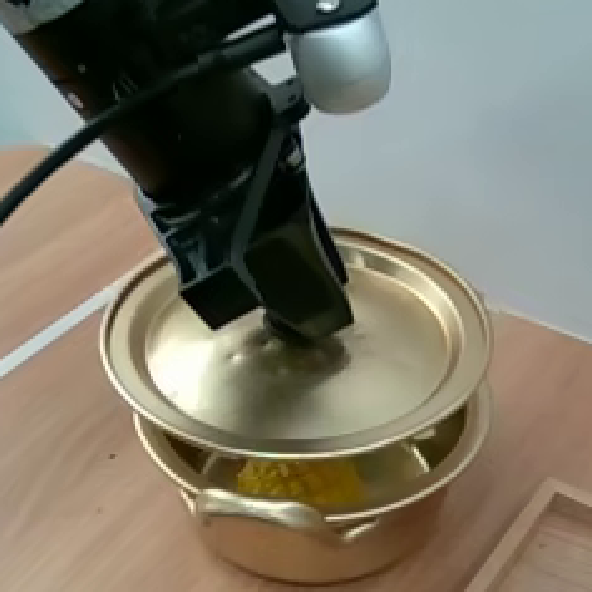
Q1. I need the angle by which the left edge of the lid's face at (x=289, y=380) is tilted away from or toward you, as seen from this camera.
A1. 2 deg toward

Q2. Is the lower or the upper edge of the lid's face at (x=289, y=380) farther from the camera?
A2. Upper

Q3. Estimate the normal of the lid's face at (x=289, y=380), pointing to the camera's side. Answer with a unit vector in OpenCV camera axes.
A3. [0.03, -0.81, -0.58]

